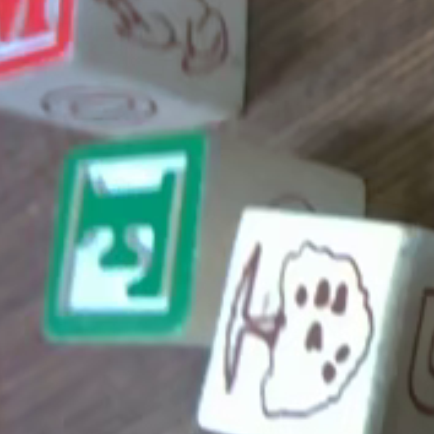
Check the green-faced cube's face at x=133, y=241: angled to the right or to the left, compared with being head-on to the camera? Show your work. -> Normal (right, down, forward): x=-0.78, y=-0.19, z=-0.60
Result: left
